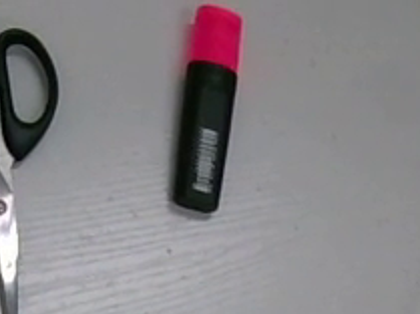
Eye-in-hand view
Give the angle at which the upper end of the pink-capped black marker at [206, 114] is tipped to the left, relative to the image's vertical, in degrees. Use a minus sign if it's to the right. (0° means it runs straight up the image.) -8
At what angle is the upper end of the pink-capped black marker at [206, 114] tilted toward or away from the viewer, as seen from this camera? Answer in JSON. {"direction": "away", "degrees": 30}
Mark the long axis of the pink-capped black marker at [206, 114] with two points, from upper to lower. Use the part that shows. [222, 6] and [192, 212]
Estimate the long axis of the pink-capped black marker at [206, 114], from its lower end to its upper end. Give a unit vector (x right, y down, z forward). x=0.13, y=-0.88, z=0.46
